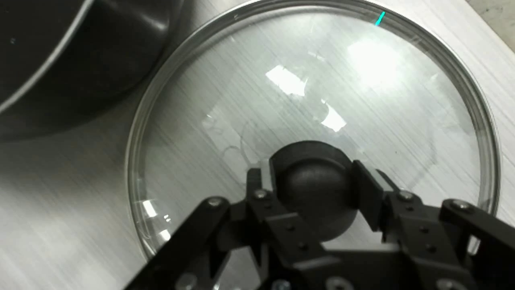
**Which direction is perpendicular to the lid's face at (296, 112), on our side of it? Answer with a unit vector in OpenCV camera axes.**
x=-0.10, y=0.10, z=-0.99

